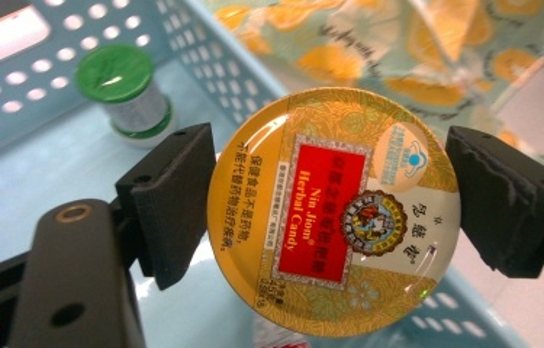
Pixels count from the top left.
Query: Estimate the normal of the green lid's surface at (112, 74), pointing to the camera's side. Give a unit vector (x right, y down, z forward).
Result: (0.06, -0.34, -0.94)
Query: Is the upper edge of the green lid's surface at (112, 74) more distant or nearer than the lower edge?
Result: more distant
